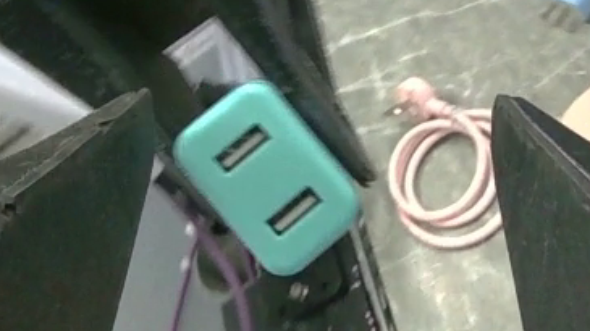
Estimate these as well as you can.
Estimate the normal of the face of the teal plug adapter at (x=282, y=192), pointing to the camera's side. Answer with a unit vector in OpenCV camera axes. [0.03, 0.25, -0.97]
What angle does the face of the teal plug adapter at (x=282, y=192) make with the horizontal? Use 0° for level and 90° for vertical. 57°
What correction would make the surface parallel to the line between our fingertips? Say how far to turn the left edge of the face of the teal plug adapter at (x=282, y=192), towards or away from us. turn it 6° away from us
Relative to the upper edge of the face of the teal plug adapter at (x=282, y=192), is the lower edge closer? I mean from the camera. no
